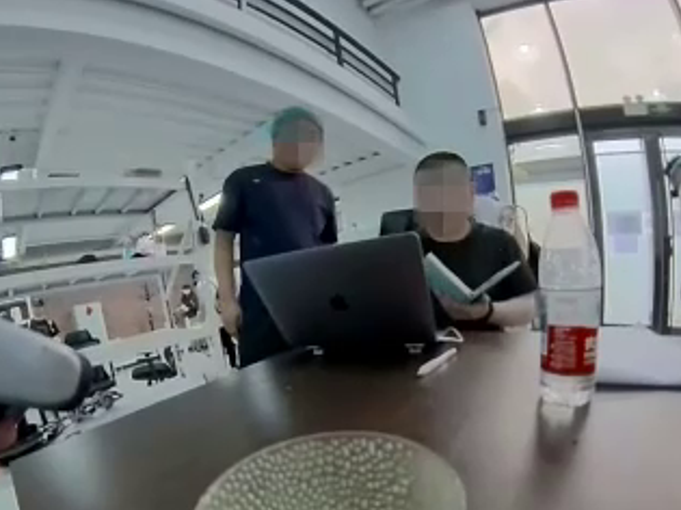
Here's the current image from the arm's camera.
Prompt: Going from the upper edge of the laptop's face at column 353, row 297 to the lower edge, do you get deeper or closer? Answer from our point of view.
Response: Deeper.

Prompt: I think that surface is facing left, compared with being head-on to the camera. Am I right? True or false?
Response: True.

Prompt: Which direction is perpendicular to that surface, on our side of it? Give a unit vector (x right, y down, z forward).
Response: (-0.29, 0.52, -0.80)

